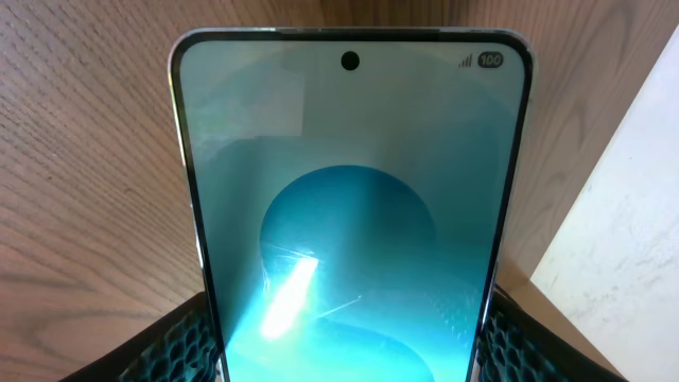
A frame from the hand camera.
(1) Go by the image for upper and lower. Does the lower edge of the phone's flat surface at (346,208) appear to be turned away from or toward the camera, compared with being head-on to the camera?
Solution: away from the camera
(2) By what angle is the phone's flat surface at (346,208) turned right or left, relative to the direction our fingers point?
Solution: left by 1 deg
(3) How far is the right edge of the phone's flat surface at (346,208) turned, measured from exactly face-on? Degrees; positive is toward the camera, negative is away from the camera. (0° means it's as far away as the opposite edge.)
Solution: 1
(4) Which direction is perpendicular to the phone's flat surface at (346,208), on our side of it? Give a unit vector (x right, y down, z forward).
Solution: x=-0.03, y=0.37, z=-0.93
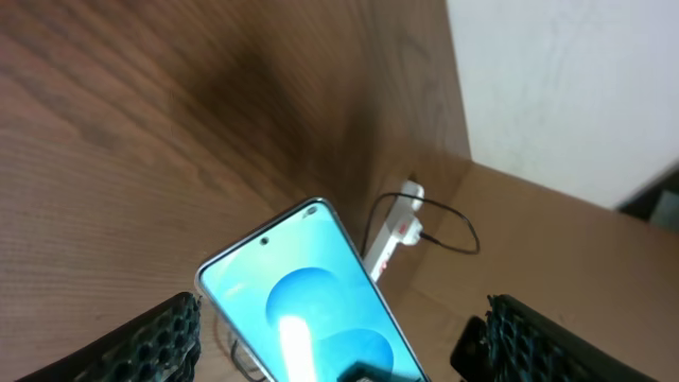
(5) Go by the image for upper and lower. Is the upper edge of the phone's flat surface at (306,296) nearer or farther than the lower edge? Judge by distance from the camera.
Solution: nearer
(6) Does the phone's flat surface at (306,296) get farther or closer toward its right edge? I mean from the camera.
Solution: farther
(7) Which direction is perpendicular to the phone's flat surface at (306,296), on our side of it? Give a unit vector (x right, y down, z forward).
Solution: x=0.29, y=0.19, z=-0.94
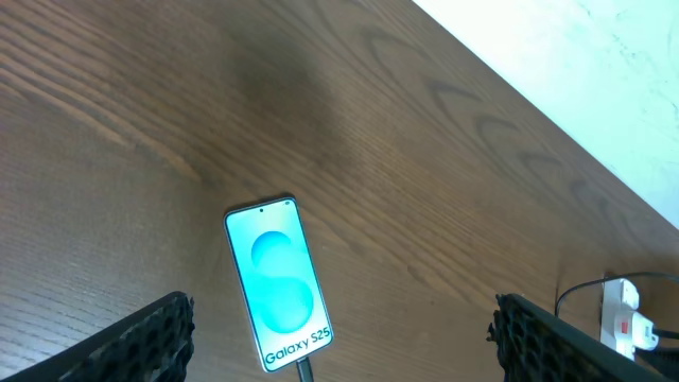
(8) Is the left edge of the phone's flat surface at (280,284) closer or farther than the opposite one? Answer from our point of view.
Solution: closer
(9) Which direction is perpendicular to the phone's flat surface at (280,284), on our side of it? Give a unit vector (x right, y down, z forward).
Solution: x=0.44, y=-0.15, z=-0.88
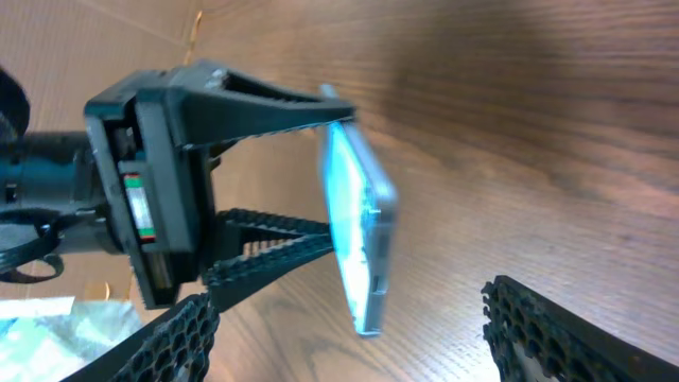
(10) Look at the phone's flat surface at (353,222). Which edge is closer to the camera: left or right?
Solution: the right edge
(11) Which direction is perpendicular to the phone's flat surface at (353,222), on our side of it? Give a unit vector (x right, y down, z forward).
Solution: x=-0.98, y=0.06, z=-0.17
